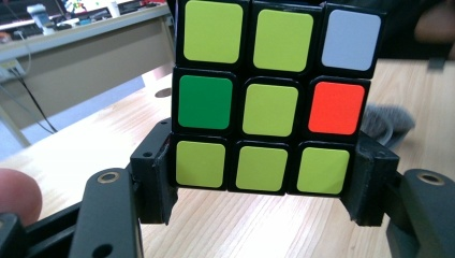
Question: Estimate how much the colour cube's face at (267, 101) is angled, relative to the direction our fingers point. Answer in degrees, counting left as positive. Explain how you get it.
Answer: Normal (right, down, forward): x=-0.03, y=0.27, z=-0.96
Fingers: x=0.00, y=-0.30, z=0.95
Result: 2

